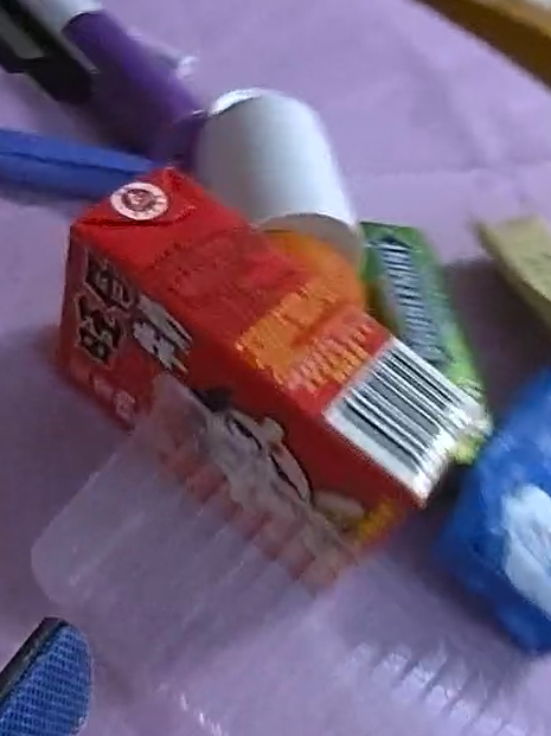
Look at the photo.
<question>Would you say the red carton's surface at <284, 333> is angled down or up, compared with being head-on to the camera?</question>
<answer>up</answer>
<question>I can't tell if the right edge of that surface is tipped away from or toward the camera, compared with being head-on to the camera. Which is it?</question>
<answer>away</answer>
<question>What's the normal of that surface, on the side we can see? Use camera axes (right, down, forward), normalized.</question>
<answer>(0.27, -0.53, -0.80)</answer>
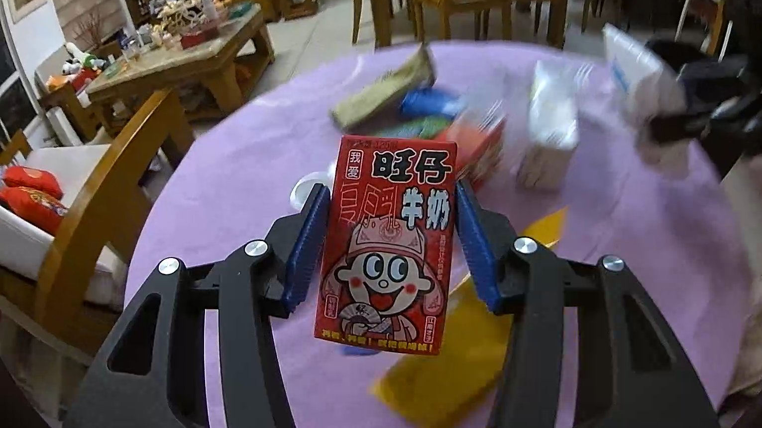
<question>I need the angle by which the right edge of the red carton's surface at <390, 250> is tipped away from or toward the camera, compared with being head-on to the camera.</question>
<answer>toward by 6 deg</answer>
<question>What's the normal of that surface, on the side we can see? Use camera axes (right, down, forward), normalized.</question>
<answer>(-0.14, -0.18, -0.97)</answer>
